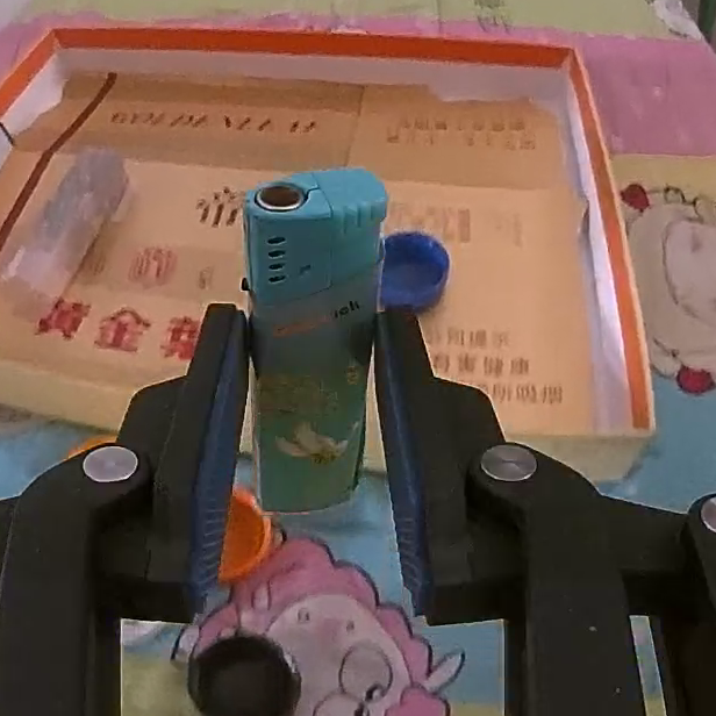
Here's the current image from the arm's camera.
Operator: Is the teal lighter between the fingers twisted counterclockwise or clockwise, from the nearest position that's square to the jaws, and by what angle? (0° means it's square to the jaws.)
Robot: 0 degrees.
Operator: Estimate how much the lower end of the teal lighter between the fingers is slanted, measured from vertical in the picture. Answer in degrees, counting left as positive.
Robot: 1
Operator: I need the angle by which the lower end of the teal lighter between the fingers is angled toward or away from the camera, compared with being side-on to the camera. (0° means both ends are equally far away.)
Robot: Away by 39 degrees.
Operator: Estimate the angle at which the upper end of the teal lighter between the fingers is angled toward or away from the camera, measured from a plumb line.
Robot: Away by 16 degrees.
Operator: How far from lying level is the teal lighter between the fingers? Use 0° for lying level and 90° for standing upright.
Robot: 74 degrees.
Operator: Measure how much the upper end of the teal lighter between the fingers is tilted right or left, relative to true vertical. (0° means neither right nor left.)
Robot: Right by 4 degrees.
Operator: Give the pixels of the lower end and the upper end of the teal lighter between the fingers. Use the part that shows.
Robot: (309, 513) and (312, 166)
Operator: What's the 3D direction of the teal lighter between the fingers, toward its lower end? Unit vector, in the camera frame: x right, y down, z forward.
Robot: (-0.04, 0.79, 0.62)
